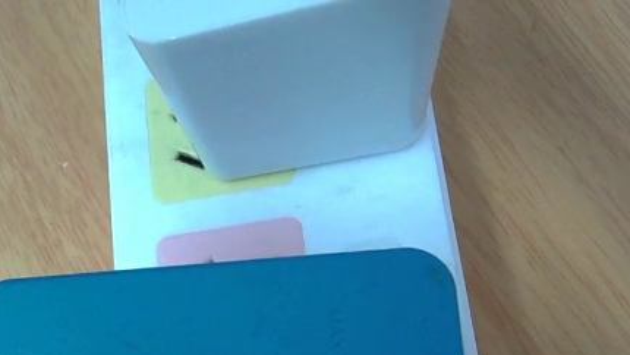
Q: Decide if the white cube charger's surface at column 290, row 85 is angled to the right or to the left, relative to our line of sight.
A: right
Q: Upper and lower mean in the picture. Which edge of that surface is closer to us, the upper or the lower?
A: upper
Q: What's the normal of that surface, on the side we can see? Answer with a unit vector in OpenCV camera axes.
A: [0.14, 0.90, -0.41]
